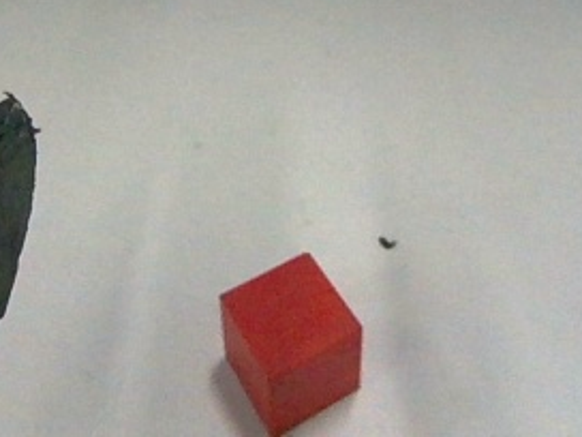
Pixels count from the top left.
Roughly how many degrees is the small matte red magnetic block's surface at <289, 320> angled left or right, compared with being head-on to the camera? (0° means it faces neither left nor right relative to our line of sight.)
Left by 3 deg.
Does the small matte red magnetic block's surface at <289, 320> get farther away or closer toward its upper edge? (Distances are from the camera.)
Farther away.
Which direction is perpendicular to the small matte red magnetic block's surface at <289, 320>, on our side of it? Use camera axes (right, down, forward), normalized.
[-0.05, -0.60, -0.80]
